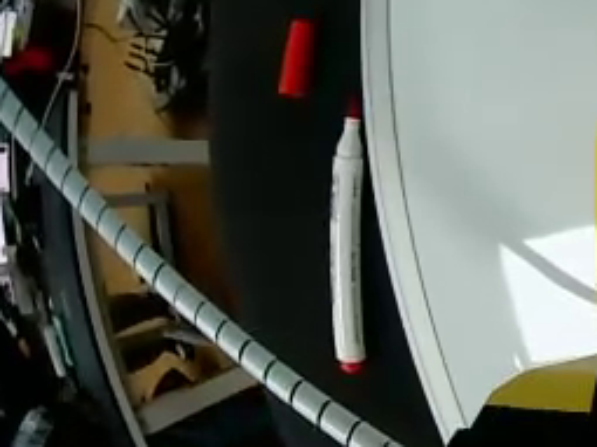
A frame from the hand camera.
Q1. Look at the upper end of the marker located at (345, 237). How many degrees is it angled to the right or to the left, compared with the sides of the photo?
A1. 1 deg right

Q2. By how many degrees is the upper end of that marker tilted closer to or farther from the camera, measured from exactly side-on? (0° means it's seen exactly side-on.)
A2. 14 deg closer

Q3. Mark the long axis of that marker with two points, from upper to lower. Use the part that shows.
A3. (355, 101) and (353, 373)

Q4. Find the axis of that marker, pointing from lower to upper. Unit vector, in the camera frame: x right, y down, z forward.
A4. [0.04, -0.98, -0.21]

